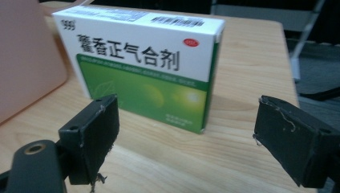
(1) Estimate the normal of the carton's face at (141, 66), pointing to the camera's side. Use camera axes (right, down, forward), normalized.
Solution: x=-0.40, y=0.58, z=-0.71
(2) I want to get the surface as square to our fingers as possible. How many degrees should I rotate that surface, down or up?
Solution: Turn it 22 degrees up.
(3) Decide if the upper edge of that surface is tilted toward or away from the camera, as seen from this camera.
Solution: Toward the camera.
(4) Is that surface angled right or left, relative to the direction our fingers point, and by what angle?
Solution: 25 degrees left.
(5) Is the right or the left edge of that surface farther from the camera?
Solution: The left edge.
